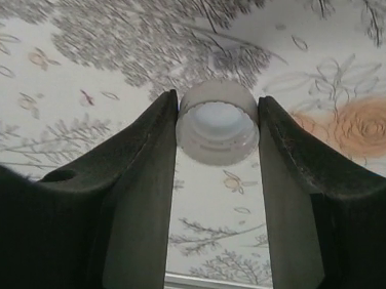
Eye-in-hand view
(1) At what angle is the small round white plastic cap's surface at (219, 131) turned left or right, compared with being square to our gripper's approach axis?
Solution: 1° right
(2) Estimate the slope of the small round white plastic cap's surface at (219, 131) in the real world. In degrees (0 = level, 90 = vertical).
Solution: 15°
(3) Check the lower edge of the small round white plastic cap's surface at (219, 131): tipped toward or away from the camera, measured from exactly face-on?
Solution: away from the camera
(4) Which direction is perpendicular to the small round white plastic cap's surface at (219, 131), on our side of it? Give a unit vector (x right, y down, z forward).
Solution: [-0.05, 0.52, -0.85]
